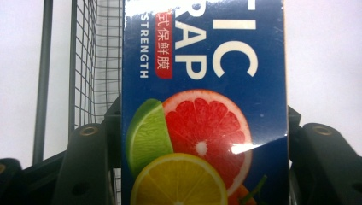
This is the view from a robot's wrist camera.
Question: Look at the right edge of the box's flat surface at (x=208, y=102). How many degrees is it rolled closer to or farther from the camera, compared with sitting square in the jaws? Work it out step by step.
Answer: Normal (right, down, forward): (0.02, -0.09, -1.00)
Line between the fingertips: (1.00, 0.00, 0.00)
Result: farther by 1°

